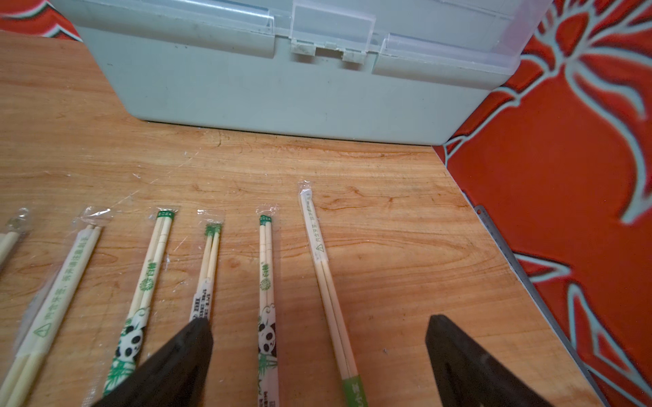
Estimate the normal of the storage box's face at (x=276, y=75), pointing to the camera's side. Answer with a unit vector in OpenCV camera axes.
x=0.09, y=0.87, z=-0.48
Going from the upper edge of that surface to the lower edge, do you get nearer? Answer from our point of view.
No.
